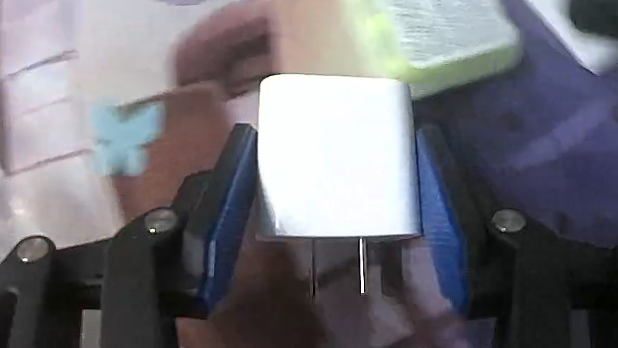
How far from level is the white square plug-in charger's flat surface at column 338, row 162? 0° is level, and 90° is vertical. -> 3°
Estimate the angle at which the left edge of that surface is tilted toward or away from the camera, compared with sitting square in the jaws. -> Toward by 6°
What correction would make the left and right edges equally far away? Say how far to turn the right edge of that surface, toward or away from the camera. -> Turn it toward the camera by 7°
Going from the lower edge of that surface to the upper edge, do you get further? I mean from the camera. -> Yes
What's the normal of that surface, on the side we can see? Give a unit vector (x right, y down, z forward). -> [0.05, -0.18, -0.98]
